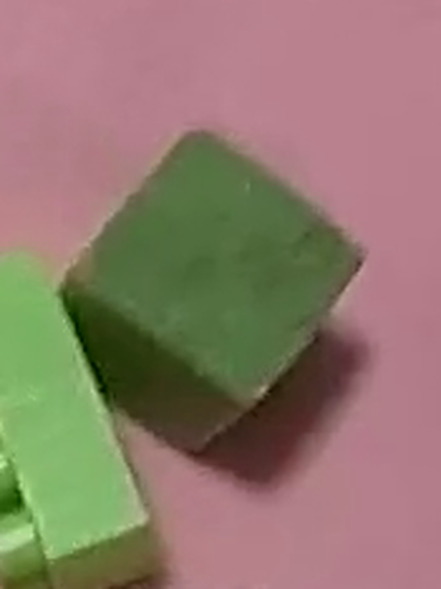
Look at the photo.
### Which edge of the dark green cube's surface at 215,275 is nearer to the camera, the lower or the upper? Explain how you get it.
Normal (right, down, forward): x=0.25, y=-0.35, z=-0.91
Result: The lower edge

